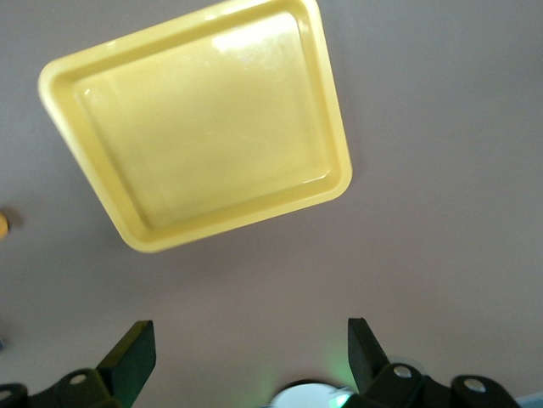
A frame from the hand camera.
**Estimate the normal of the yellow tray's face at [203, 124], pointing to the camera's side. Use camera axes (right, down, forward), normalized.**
(0.05, 0.42, -0.91)

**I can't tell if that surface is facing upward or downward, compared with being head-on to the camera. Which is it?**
down

